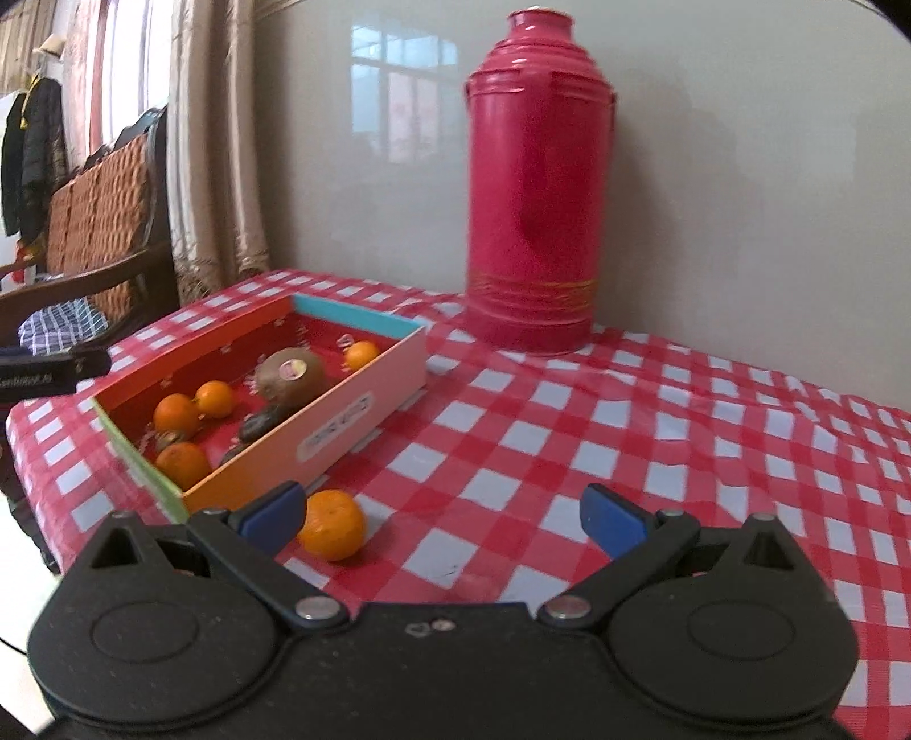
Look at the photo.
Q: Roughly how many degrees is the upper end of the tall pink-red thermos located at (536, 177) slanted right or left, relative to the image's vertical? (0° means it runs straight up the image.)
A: right by 2°
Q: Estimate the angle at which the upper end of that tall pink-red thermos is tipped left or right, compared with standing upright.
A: left by 2°
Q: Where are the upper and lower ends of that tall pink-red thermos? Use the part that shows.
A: (536, 6) and (526, 352)
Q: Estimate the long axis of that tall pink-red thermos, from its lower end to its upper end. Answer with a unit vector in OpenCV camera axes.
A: x=0.00, y=-0.87, z=-0.49
